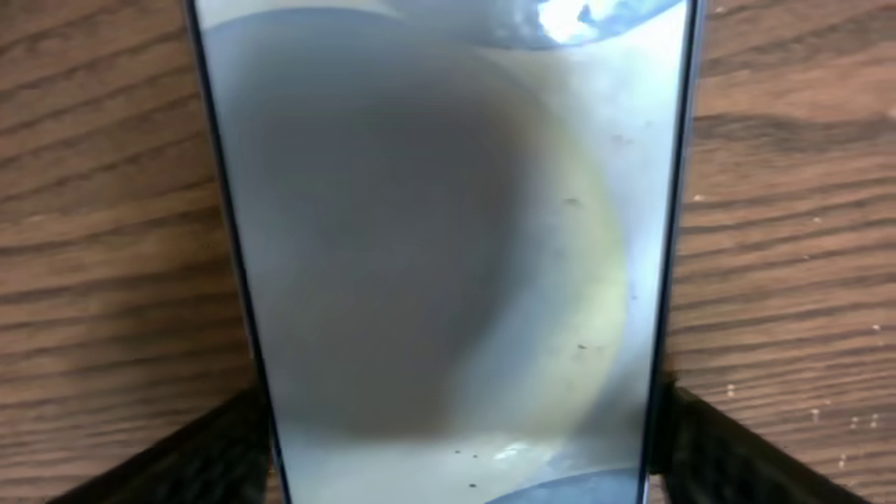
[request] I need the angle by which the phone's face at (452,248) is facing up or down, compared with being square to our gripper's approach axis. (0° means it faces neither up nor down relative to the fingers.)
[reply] 7° up
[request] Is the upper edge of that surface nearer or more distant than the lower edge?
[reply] nearer
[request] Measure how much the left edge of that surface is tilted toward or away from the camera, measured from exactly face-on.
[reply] 1° toward
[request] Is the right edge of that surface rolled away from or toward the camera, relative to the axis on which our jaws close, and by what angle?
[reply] 1° away
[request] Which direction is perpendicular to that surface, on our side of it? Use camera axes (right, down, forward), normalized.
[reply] (0.00, 0.33, -0.95)
